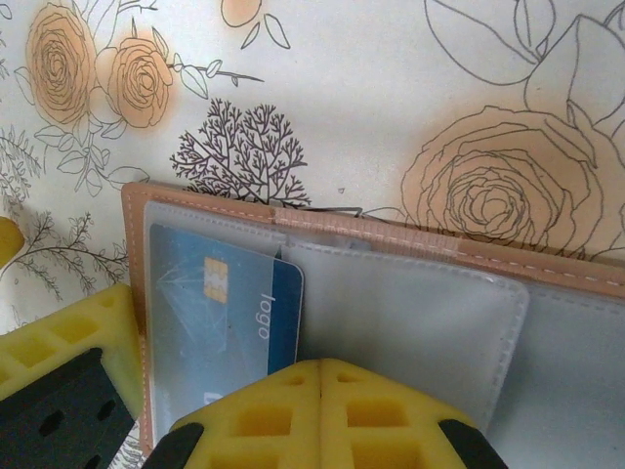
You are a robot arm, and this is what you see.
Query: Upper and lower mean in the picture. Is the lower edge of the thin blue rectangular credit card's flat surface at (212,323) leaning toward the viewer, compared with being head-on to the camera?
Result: no
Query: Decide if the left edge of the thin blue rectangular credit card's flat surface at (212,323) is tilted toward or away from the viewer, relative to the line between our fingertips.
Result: away
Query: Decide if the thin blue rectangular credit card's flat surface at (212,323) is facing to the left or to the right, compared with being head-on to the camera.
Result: left
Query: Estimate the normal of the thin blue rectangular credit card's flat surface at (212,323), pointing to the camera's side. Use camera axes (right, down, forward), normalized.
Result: (-0.46, 0.16, -0.87)
